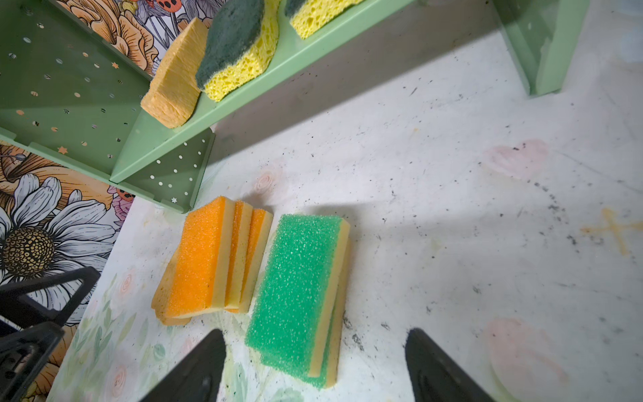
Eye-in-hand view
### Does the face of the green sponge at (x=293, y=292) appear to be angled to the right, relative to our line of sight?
no

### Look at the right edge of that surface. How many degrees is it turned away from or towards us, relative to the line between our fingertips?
32° towards

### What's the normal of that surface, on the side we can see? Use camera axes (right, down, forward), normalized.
(-0.50, -0.43, -0.75)

